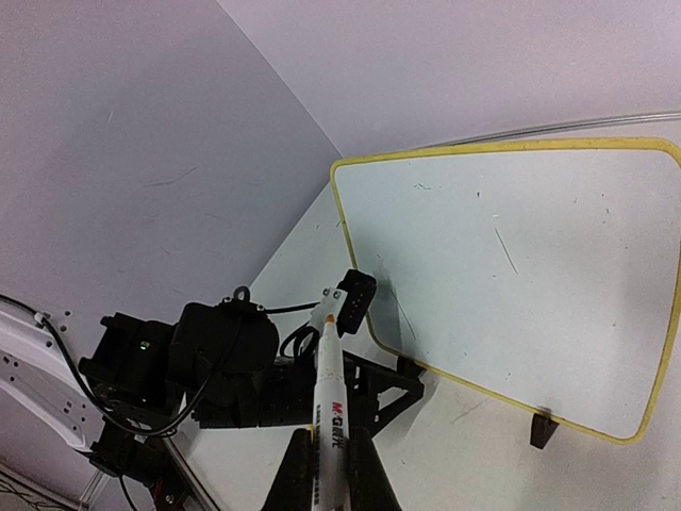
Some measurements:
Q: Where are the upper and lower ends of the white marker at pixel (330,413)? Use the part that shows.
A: (331,315) and (330,510)
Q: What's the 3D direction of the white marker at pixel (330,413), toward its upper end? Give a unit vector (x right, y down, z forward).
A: [-0.02, -0.40, 0.92]
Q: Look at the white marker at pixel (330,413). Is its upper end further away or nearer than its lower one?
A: Further away
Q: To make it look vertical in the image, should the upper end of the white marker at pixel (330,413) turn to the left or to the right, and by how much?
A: 0°
